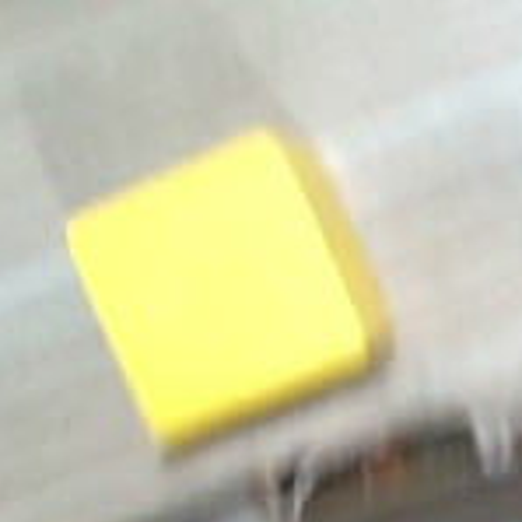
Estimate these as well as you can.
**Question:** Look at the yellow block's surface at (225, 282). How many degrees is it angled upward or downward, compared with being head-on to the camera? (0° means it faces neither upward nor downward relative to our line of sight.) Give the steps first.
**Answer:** Normal (right, down, forward): [-0.20, -0.02, -0.98]
Result: 1 degree upward

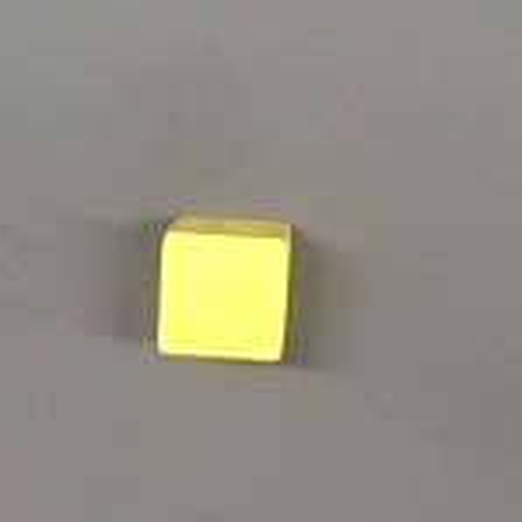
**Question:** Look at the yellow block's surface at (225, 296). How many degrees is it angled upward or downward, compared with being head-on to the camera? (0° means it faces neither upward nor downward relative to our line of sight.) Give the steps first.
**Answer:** Normal (right, down, forward): [-0.05, 0.15, -0.99]
Result: 10 degrees downward

